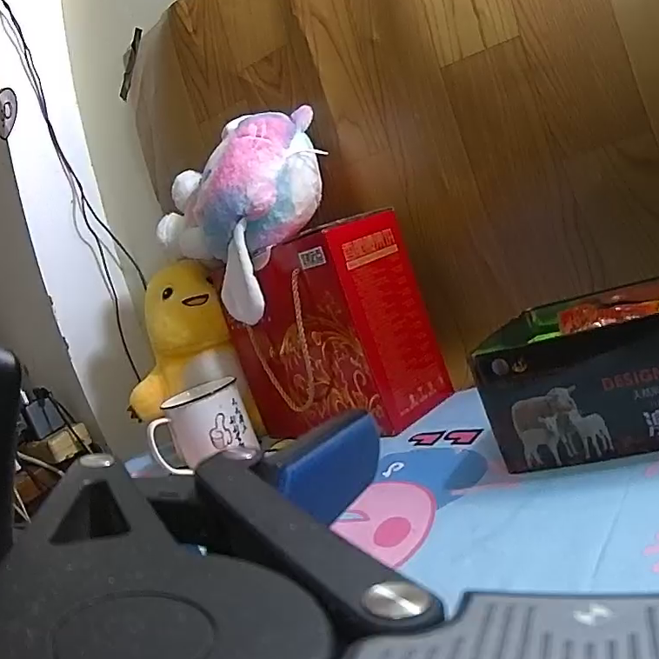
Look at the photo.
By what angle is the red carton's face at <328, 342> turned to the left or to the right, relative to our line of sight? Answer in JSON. {"direction": "left", "degrees": 46}
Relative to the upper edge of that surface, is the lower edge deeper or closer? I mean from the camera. Deeper
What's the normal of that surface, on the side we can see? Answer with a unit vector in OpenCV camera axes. [-0.67, 0.33, -0.66]
